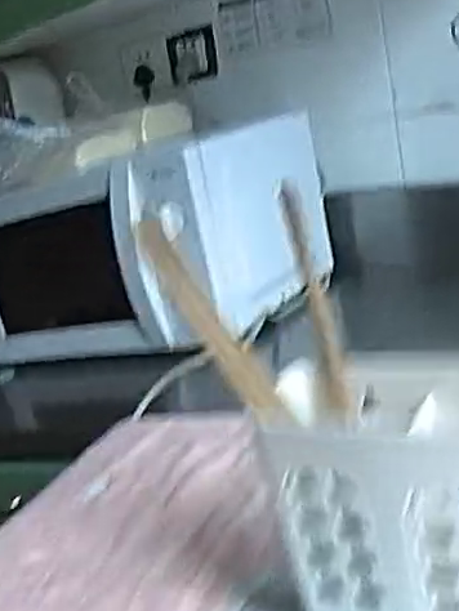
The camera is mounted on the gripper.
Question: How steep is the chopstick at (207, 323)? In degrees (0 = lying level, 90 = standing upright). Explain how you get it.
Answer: Ends: lower (279, 423); upper (136, 222)
Axis, upper to lower (right, down, forward): [0.57, 0.81, 0.12]
Up: [-0.24, -0.94, -0.26]
Result: 68°

